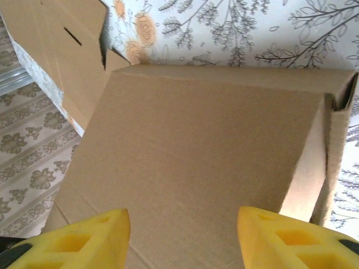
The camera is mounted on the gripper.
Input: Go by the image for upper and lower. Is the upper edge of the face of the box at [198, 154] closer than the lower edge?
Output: no
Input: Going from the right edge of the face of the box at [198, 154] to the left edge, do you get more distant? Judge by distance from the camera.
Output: yes
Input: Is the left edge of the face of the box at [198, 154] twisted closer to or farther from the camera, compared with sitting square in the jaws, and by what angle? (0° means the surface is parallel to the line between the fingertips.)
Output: 36° farther
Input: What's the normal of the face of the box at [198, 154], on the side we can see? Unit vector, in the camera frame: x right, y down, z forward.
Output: [-0.60, -0.30, -0.74]
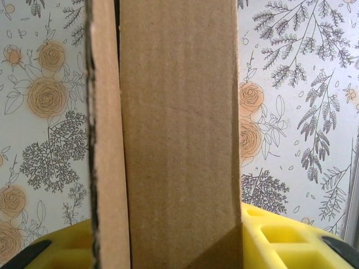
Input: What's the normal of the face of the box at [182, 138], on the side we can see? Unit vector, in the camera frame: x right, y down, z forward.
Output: [0.05, 0.02, -1.00]
